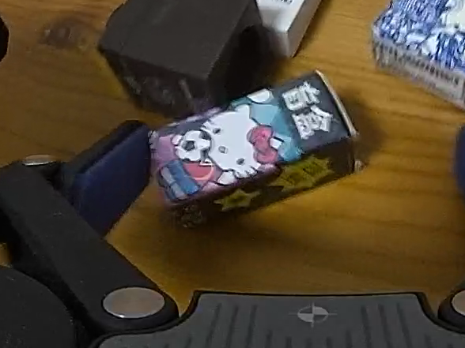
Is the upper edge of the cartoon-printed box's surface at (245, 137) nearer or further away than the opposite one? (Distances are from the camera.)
further away
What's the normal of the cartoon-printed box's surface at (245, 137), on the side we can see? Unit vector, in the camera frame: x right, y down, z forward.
(-0.23, -0.42, -0.88)
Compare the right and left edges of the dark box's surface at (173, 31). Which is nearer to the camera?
right
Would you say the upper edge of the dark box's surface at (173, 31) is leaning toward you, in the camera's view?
no
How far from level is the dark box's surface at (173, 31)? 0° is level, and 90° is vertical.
1 degree
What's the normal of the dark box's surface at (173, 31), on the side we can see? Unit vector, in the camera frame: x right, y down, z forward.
(-0.23, -0.43, -0.87)
